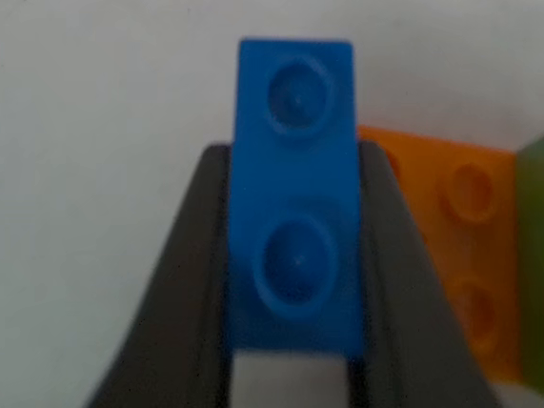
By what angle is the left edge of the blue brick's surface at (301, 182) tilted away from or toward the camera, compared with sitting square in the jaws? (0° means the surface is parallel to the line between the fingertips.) Away from the camera by 3°.
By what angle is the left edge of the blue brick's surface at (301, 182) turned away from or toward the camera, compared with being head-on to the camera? Away from the camera by 2°.
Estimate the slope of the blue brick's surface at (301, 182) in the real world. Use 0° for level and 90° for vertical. 9°.
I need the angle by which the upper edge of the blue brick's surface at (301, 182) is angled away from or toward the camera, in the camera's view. Toward the camera by 3°.
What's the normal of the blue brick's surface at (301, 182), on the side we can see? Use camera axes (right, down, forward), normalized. x=-0.07, y=0.08, z=-0.99
